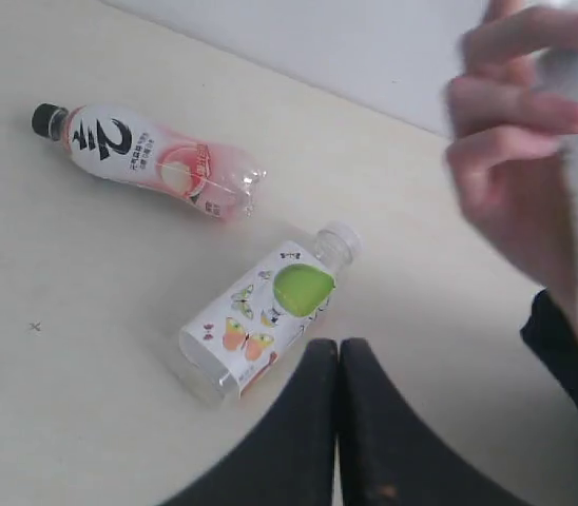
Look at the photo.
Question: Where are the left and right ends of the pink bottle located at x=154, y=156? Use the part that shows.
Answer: x=34, y=112 and x=257, y=194

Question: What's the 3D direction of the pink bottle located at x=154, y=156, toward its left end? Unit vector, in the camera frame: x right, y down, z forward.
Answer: [-0.93, -0.35, 0.07]

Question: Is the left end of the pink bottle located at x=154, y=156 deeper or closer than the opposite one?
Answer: Deeper.

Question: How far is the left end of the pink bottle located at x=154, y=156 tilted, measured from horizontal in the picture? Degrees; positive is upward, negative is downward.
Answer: 20

